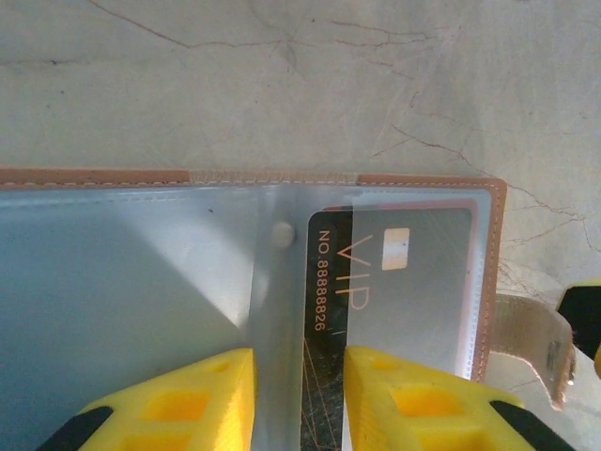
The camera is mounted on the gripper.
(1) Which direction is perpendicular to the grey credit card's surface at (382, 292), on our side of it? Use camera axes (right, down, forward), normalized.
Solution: [0.47, 0.17, -0.87]
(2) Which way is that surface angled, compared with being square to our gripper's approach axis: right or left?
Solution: Right.
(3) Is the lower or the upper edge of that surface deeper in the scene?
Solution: The lower edge.
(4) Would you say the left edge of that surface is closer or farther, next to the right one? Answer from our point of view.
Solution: Closer.
